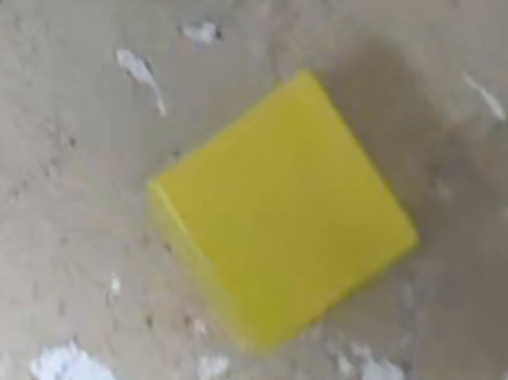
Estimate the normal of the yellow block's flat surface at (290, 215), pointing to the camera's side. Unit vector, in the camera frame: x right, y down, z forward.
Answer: (0.11, -0.09, -0.99)
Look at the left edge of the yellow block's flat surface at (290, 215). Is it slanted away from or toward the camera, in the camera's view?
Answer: Toward.
